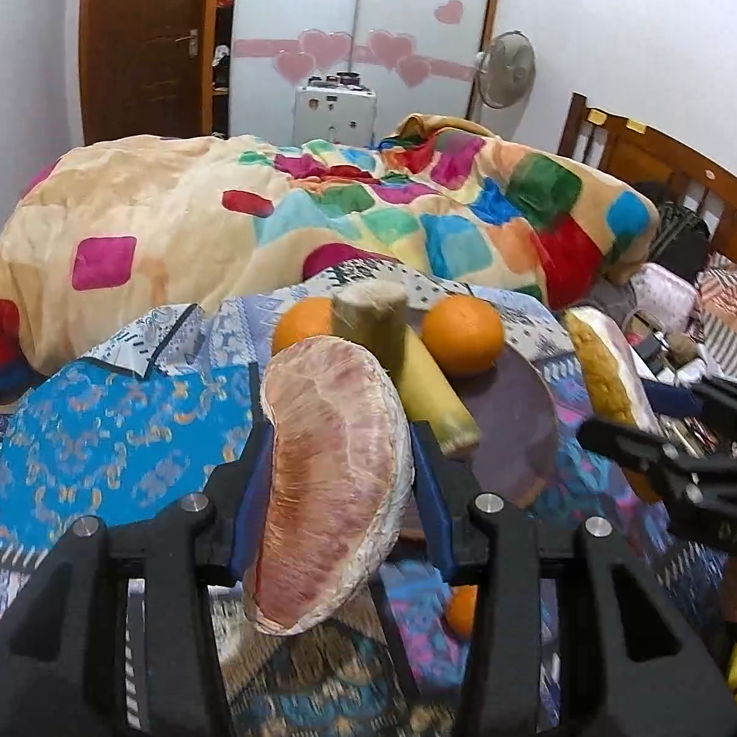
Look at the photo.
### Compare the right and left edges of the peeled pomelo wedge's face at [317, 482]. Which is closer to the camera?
Right.

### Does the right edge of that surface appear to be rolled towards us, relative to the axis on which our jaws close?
Yes.

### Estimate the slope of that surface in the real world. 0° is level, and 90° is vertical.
30°.

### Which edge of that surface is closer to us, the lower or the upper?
Lower.

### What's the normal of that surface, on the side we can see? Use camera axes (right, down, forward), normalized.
[-0.33, -0.46, -0.83]

